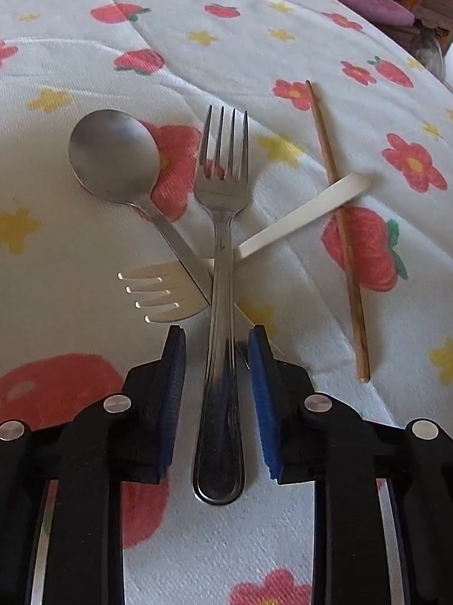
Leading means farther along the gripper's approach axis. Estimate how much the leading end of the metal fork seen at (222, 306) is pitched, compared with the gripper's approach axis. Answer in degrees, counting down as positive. -43
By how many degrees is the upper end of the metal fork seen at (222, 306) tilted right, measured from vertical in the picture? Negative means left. 1
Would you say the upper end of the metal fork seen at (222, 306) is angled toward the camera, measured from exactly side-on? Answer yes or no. No
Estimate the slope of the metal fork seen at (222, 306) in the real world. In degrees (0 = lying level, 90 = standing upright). 1°
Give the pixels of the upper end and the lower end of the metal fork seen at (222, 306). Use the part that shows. (226, 106) and (217, 504)
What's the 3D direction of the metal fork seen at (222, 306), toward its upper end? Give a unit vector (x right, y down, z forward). [0.01, -0.92, 0.38]
